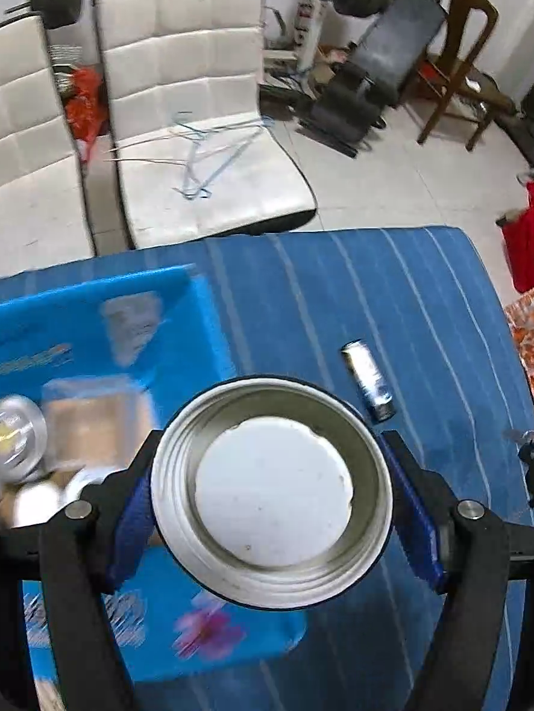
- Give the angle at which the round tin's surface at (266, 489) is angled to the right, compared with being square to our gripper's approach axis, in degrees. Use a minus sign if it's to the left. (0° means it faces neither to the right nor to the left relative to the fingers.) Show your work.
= Normal (right, down, forward): [-0.01, -0.34, -0.94]
Fingers: [0.00, -0.31, 0.95]
Result: -1
